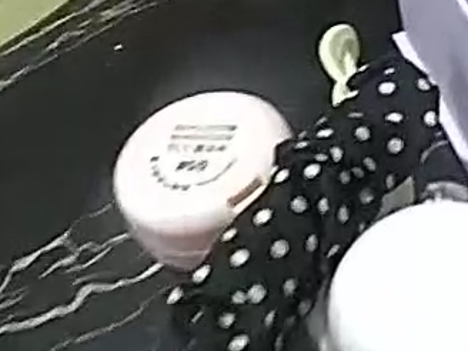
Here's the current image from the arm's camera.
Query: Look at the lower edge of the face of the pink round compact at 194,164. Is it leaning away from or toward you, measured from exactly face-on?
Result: Toward
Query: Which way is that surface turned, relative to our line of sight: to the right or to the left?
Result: Left
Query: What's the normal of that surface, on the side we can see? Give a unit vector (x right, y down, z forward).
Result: x=-0.41, y=-0.60, z=-0.69
